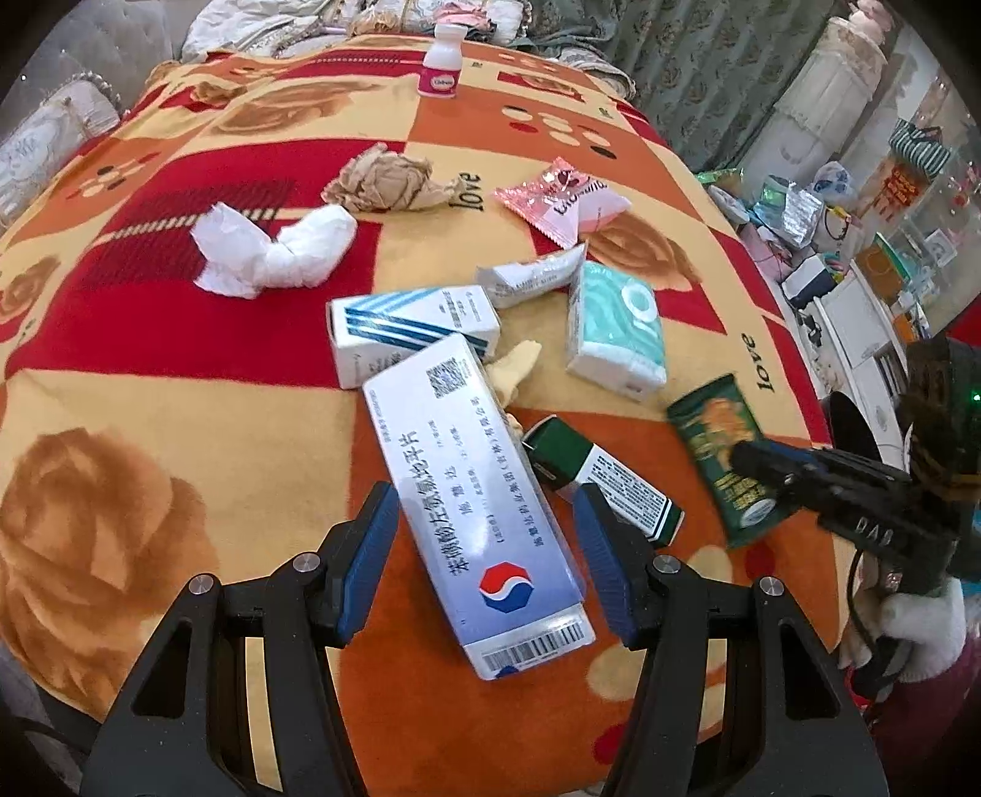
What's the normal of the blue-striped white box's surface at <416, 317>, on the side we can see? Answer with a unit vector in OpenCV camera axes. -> (0.25, -0.48, -0.84)
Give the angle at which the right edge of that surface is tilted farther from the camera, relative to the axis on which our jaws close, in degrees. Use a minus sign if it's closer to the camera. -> 13
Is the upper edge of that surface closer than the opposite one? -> No.
